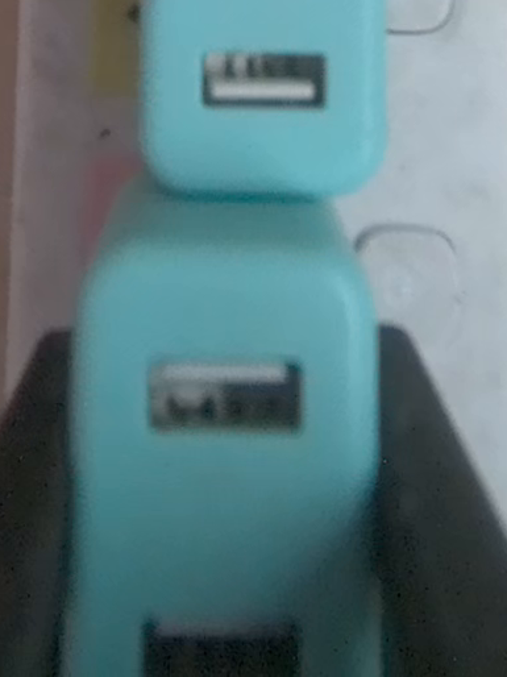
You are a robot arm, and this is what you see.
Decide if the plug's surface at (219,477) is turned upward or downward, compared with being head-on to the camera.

down

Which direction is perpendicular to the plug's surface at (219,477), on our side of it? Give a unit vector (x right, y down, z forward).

x=0.02, y=0.34, z=-0.94

